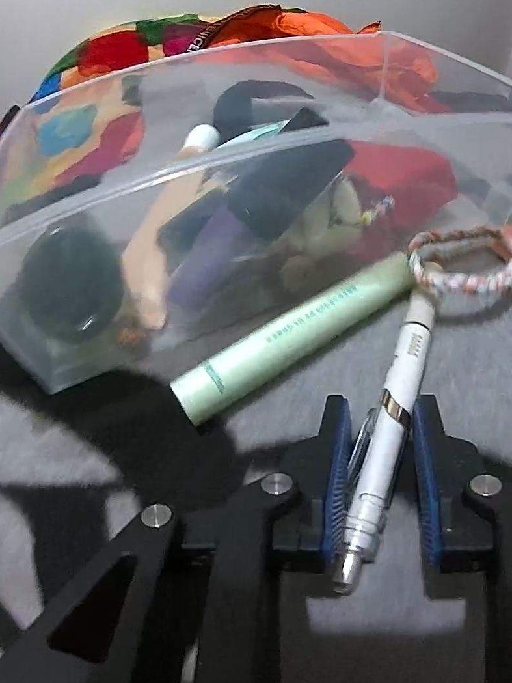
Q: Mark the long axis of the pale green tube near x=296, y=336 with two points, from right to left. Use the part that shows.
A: x=412, y=267 and x=181, y=406
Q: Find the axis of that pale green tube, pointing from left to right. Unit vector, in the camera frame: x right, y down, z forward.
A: [0.83, -0.48, 0.27]
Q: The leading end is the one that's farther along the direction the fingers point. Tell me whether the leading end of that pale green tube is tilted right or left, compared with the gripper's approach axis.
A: right
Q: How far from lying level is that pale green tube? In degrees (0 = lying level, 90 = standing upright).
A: 0 degrees
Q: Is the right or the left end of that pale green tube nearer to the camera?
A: left
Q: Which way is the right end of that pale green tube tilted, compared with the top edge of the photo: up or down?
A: up
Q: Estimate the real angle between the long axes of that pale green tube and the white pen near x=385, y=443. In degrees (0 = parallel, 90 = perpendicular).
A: 32 degrees
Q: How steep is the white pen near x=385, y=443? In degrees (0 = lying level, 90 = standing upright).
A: 5 degrees
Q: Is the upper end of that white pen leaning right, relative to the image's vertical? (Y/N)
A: Y
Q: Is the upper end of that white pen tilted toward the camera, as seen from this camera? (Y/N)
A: N
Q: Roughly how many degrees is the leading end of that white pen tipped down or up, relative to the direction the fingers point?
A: 35 degrees up
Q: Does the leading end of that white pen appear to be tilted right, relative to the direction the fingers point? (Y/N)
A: Y
